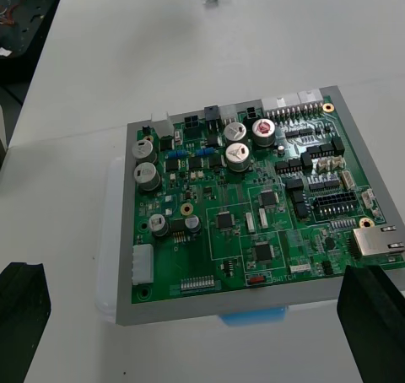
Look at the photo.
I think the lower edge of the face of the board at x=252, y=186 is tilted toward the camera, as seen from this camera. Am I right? Yes.
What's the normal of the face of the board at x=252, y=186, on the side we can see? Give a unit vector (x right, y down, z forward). [-0.18, -0.41, -0.90]
